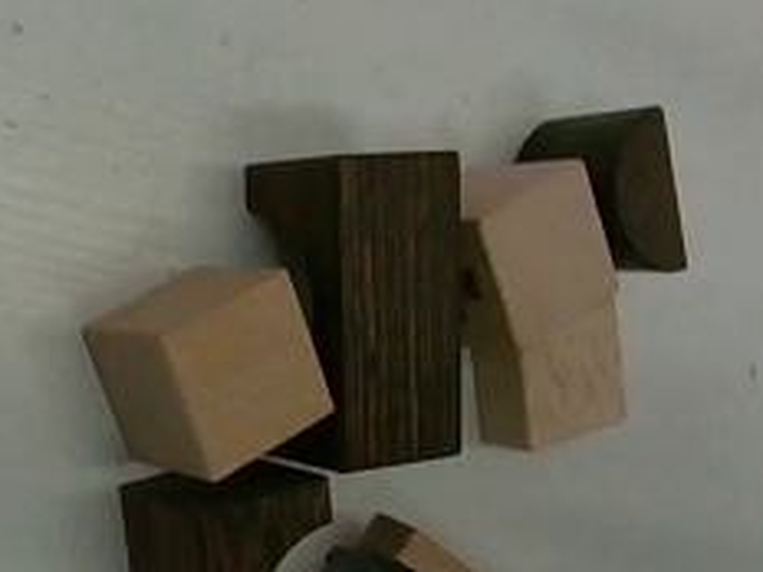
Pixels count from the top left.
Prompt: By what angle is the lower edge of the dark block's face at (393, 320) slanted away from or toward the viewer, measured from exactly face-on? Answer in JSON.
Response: {"direction": "away", "degrees": 3}

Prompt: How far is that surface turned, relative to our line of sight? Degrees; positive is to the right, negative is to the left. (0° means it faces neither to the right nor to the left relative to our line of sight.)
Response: 40

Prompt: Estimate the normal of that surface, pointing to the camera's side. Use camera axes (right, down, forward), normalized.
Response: [0.64, 0.02, -0.77]

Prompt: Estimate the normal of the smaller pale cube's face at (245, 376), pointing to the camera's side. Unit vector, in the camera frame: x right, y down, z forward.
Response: [0.63, 0.02, -0.78]

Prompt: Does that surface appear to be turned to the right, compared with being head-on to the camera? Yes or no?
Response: yes

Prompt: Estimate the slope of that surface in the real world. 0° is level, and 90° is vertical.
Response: 2°

